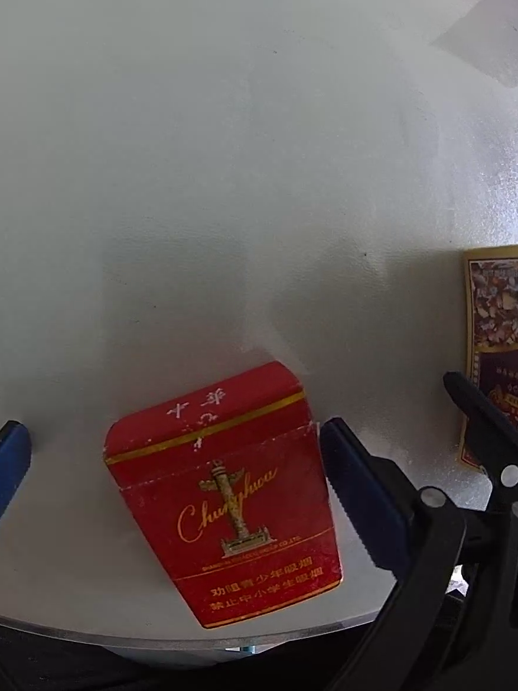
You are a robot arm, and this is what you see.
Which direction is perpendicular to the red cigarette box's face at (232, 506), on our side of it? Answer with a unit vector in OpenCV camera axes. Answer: [0.22, 0.18, -0.96]
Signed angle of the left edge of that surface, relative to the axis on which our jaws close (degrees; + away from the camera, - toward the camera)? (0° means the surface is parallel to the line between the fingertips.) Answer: 1
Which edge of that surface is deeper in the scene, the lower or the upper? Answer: lower
